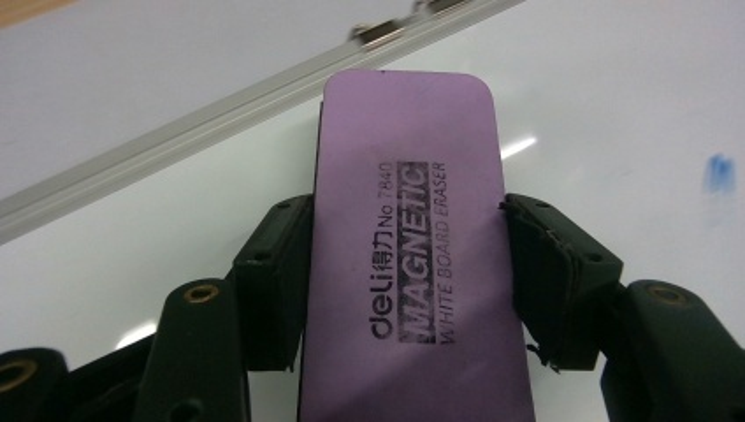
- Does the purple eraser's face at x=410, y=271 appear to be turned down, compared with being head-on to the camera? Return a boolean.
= False
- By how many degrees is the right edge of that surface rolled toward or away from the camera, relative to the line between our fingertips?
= 1 deg away from the camera.
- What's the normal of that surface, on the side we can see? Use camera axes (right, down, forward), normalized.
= x=0.02, y=-0.39, z=-0.92
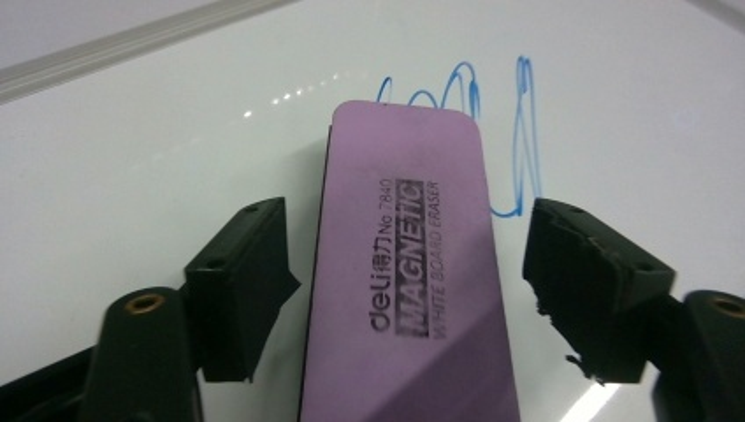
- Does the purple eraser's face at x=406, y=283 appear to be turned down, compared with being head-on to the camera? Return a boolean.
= False
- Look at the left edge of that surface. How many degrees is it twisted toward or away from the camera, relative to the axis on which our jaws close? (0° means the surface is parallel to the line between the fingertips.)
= 6 deg toward the camera.
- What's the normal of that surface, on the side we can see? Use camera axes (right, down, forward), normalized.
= x=0.11, y=-0.50, z=-0.86
